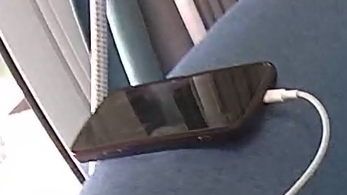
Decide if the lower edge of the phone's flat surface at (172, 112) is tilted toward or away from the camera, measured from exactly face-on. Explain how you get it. Normal (right, down, forward): (-0.42, -0.78, -0.46)
Result: toward the camera
